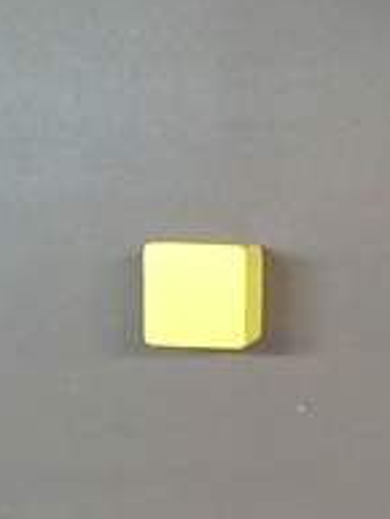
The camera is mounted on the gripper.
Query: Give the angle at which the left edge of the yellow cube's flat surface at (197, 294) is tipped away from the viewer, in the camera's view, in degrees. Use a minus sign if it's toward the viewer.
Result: 12
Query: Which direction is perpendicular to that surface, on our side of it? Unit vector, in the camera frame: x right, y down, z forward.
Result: [-0.21, -0.03, -0.98]
